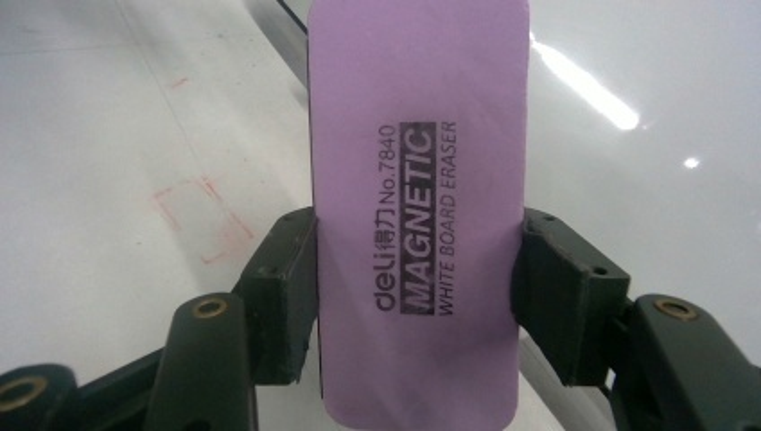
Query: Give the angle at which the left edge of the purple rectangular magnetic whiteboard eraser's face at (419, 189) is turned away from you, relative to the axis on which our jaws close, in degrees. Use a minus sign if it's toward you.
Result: 3
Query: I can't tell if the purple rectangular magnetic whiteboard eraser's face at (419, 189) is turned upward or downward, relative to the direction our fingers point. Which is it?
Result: up
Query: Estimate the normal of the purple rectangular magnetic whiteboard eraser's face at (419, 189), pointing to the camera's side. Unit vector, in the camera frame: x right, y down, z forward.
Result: x=-0.05, y=0.17, z=-0.98
